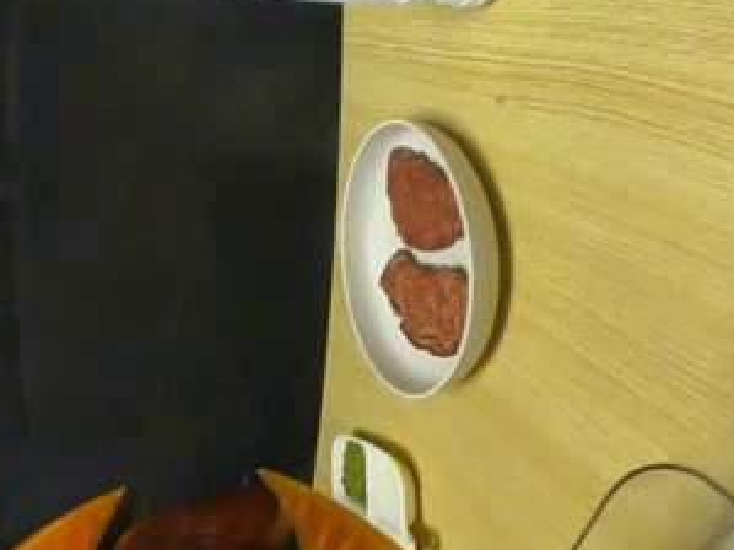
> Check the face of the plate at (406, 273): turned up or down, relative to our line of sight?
down
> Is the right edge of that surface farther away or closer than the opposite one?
closer
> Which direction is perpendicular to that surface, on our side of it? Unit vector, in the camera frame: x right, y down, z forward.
[-0.92, 0.11, -0.38]
